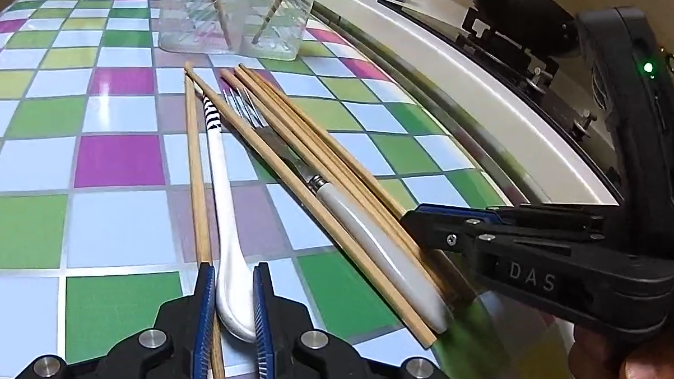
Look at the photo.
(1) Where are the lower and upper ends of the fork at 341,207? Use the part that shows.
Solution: 449,326 and 225,92
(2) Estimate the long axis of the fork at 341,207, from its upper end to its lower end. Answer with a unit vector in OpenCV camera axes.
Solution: x=0.64, y=0.63, z=-0.45
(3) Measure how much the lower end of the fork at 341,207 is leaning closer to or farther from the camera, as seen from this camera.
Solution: 31 degrees closer to the camera
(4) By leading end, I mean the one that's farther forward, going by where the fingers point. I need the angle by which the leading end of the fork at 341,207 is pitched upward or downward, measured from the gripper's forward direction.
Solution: 29 degrees upward
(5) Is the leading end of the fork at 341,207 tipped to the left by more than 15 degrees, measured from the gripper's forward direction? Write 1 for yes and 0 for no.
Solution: 1
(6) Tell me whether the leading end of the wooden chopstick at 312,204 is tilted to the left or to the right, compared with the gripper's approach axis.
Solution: To the left
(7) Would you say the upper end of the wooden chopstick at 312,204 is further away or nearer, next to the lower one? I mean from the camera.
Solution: Further away
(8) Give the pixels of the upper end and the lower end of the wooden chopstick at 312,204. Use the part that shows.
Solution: 184,68 and 432,344
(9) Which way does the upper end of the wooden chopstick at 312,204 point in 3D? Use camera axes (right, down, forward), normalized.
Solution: x=-0.65, y=-0.66, z=0.38
